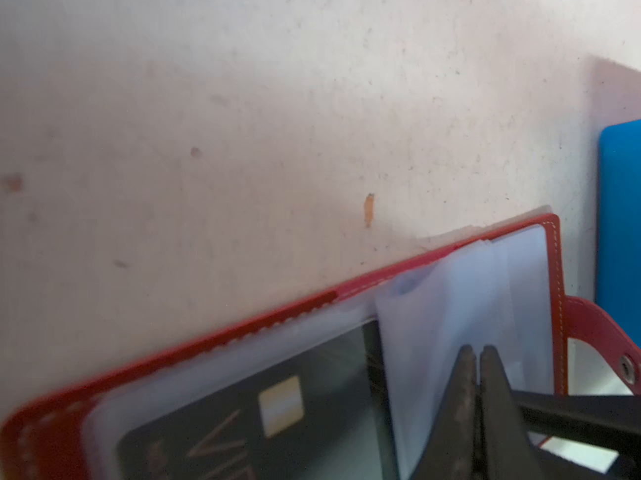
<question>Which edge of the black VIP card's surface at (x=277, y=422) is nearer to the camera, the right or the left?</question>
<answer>the left edge</answer>
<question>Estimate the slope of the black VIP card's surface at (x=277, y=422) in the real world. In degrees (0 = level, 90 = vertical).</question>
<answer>3 degrees</answer>
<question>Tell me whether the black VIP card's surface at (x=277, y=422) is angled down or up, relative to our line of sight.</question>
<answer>down</answer>
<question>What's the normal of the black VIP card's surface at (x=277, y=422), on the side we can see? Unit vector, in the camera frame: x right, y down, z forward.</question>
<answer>(0.25, 0.14, -0.96)</answer>
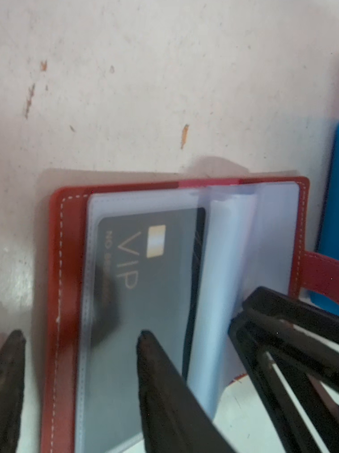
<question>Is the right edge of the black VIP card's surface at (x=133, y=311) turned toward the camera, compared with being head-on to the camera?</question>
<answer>no</answer>
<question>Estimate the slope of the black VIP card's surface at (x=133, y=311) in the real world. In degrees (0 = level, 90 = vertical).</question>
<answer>0 degrees</answer>
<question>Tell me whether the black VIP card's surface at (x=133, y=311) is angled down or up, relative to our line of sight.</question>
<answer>down</answer>
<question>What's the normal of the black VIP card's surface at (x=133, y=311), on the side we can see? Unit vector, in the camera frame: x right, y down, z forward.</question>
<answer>(0.69, 0.24, -0.68)</answer>
